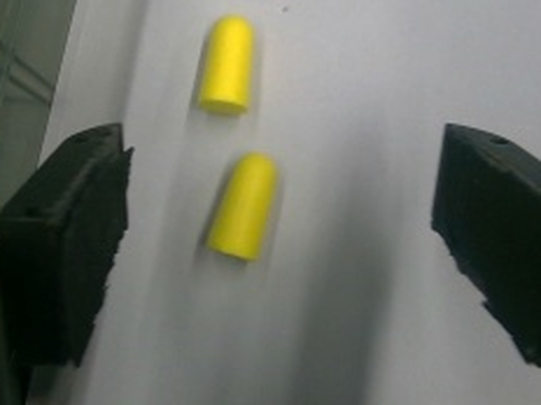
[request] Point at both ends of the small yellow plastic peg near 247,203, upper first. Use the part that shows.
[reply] 262,154 and 231,254
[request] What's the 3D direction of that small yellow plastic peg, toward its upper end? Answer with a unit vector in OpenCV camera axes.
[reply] x=0.28, y=-0.93, z=0.25
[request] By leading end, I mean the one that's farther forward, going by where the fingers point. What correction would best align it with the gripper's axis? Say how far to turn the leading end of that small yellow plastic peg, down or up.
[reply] Turn it 50 deg down
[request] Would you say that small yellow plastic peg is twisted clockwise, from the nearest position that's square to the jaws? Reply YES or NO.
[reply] YES
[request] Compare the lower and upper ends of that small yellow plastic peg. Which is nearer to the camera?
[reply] The lower end
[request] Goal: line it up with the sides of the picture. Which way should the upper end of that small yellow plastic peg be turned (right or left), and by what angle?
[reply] Turn it 17 deg left
